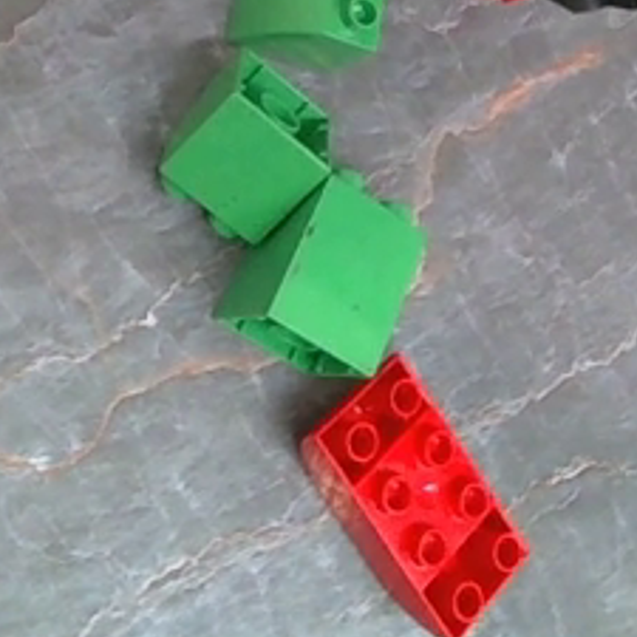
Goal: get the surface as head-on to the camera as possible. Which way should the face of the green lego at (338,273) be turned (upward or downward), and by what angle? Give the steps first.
Normal (right, down, forward): x=0.47, y=-0.02, z=-0.88
Result: turn it downward by 4 degrees

